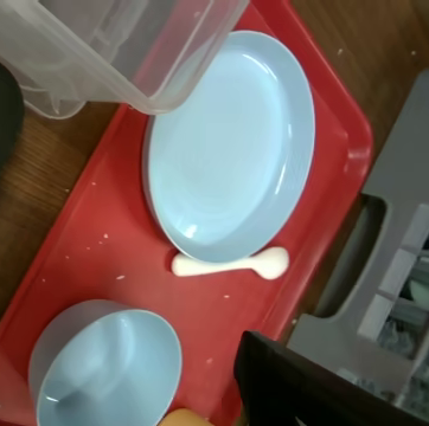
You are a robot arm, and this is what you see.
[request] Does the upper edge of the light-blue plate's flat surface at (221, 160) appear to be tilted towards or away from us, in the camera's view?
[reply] Towards us.
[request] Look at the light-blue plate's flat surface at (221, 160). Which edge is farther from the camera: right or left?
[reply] The right edge.
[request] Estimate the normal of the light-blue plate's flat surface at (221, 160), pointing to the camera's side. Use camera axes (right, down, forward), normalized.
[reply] (0.73, 0.21, -0.65)
